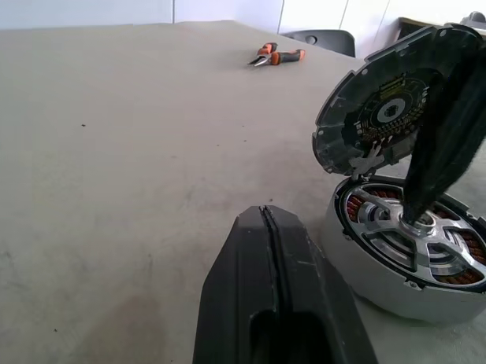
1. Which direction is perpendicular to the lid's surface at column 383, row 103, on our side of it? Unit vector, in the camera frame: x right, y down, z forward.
[0.10, 0.77, -0.63]
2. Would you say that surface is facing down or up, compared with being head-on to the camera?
Down.
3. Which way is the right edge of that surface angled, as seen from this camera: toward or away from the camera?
Away.
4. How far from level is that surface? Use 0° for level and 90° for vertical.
76°.
